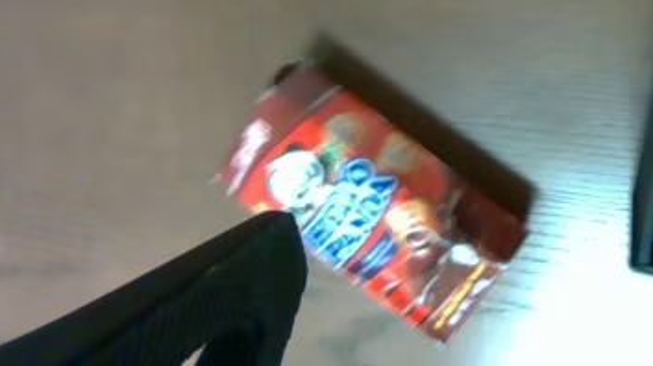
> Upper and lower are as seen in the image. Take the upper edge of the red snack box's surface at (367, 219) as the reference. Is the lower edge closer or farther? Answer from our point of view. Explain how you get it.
Normal (right, down, forward): [-0.49, 0.39, -0.78]
Result: Farther
